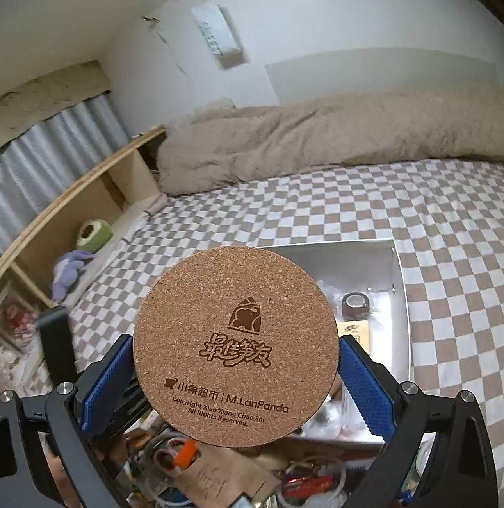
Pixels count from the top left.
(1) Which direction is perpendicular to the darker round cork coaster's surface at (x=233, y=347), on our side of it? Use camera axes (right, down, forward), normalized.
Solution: (0.08, -0.33, -0.94)
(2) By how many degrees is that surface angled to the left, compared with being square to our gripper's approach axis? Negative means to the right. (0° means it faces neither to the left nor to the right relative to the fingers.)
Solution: -1
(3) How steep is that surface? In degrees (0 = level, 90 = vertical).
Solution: 38 degrees
